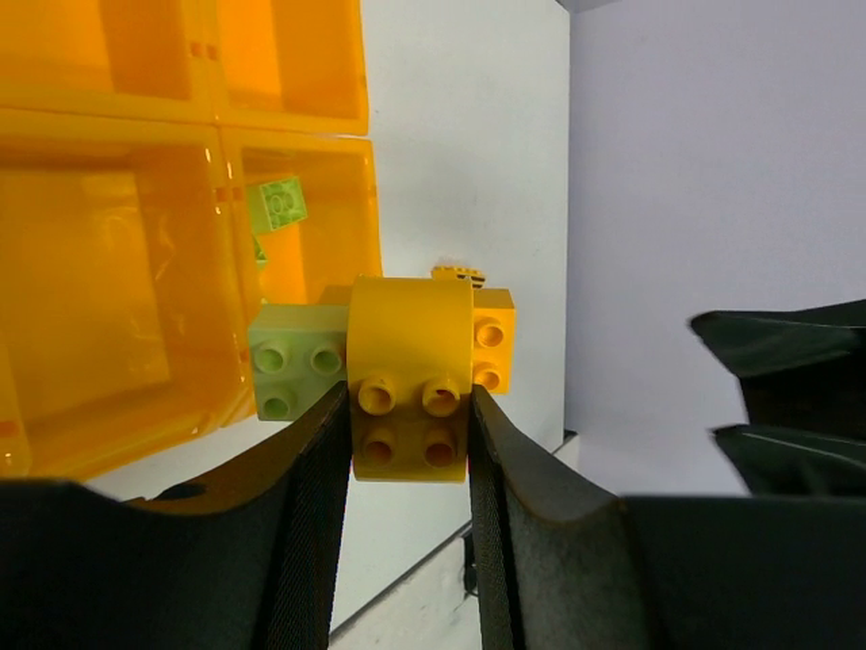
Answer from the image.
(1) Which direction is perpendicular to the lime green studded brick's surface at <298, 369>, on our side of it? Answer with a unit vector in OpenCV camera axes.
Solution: (-0.05, 0.40, -0.92)
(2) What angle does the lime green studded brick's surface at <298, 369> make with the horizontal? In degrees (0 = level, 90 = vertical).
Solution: 59 degrees
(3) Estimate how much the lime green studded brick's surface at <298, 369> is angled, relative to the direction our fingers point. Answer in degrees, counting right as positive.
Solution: -2
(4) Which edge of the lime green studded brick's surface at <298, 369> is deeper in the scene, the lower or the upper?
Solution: Lower
